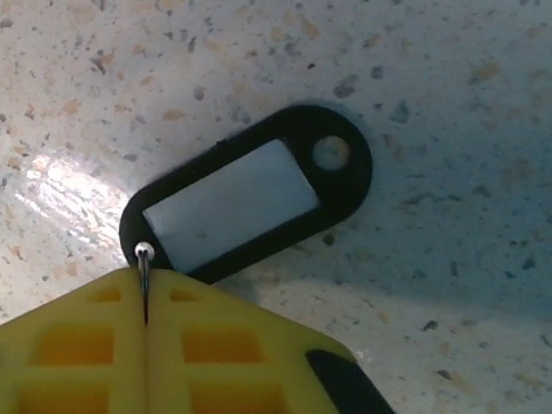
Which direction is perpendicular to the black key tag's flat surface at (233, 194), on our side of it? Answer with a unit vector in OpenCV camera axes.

(-0.06, 0.31, -0.95)

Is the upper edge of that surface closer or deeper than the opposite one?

Closer

